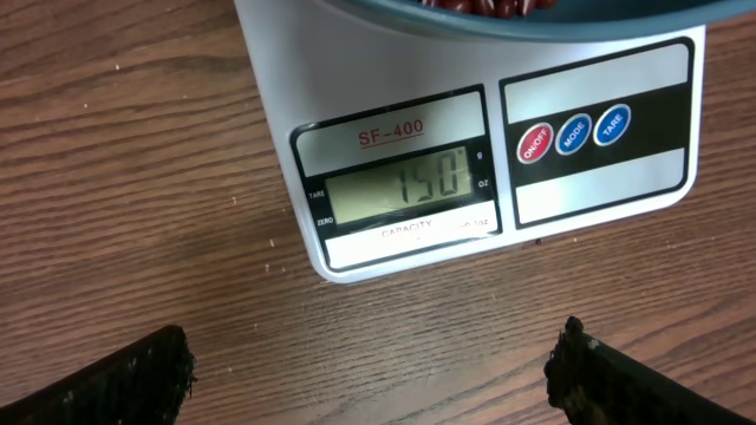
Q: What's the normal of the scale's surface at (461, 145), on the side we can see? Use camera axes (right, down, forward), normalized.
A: [0.06, 0.30, -0.95]
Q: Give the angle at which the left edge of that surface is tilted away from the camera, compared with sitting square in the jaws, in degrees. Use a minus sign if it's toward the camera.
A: -4
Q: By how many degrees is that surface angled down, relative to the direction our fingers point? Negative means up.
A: -8
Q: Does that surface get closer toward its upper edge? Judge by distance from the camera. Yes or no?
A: yes
